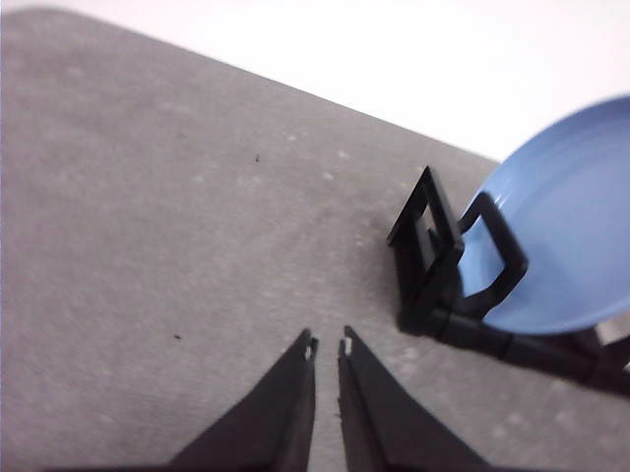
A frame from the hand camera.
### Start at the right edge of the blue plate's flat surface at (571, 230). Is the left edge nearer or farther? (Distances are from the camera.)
Farther

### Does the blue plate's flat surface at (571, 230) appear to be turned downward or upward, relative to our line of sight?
Upward

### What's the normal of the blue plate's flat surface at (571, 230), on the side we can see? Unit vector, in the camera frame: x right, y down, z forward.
(-0.78, -0.56, -0.27)

